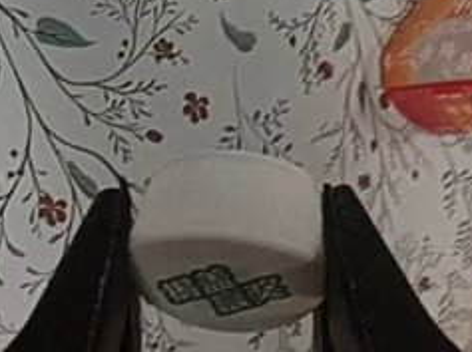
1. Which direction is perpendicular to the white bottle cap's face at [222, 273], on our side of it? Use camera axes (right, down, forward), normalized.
x=-0.02, y=0.78, z=-0.63
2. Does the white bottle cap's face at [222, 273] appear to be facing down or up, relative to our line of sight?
down
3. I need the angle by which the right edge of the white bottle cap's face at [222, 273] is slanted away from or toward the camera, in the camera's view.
4° toward
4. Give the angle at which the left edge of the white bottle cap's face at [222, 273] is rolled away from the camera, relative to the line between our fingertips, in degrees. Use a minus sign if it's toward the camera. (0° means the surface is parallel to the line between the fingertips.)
3
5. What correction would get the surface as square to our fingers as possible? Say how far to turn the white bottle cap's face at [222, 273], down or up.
0°
